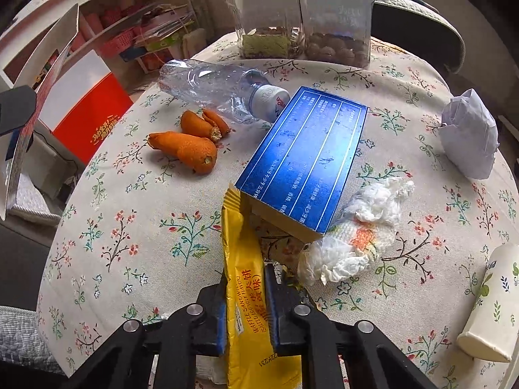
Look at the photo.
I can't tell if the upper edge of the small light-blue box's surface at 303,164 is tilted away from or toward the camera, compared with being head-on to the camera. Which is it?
Away.
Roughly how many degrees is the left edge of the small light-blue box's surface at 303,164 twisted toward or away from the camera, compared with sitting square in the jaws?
Away by 12°.
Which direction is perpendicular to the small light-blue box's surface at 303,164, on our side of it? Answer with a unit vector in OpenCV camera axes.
(-0.16, -0.47, -0.87)
